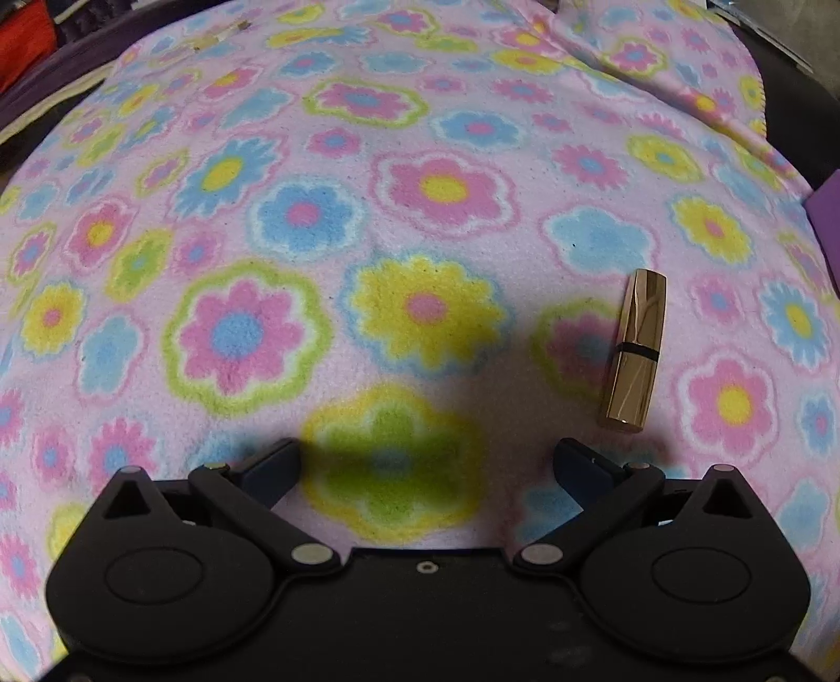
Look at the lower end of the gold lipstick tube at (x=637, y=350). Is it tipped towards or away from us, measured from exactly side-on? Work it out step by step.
Ends: lower (x=619, y=430); upper (x=649, y=270)
Axis, upper to lower (right, down, forward): [-0.35, 0.90, -0.25]
Result: Towards
